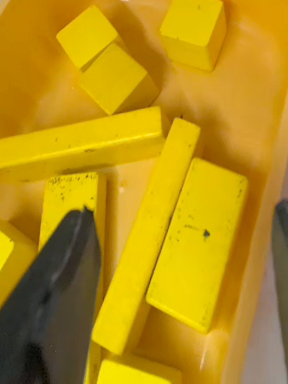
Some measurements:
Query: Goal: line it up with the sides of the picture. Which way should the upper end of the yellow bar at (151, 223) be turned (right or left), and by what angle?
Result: Turn it 19 degrees left.
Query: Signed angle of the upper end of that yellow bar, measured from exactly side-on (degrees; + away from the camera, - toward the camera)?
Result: 3
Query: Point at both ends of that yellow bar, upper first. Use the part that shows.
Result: (187, 121) and (107, 350)
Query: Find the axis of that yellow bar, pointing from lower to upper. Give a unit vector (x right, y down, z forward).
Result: [0.38, -0.92, 0.10]
